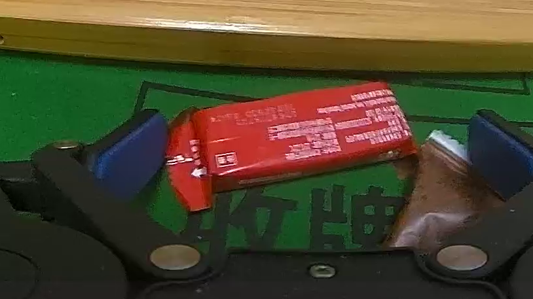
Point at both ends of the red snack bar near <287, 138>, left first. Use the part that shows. <165, 156> and <408, 113>
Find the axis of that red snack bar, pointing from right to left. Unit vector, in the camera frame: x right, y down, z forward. [-0.98, 0.18, -0.08]
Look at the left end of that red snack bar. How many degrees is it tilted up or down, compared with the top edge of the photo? Down by 10°
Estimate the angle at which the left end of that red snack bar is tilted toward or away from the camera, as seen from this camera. Toward the camera by 8°
